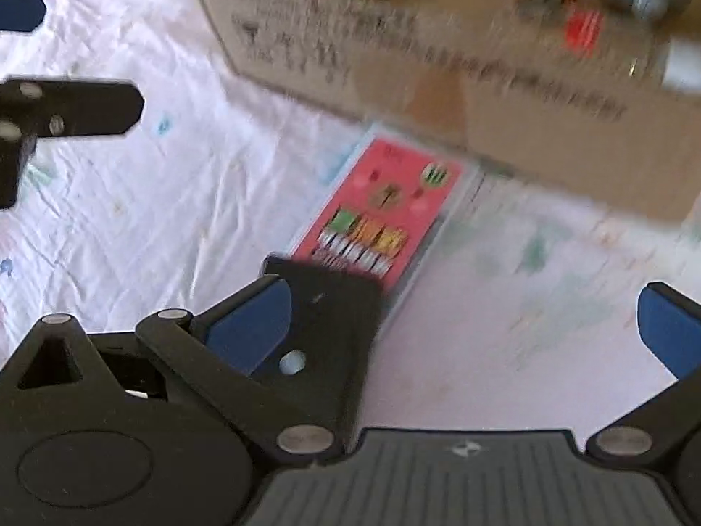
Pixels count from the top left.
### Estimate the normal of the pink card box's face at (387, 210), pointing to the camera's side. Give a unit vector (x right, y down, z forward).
[-0.25, -0.42, -0.87]

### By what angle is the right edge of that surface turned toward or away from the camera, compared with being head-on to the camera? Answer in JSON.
{"direction": "toward", "degrees": 12}

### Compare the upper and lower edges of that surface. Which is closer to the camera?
The lower edge

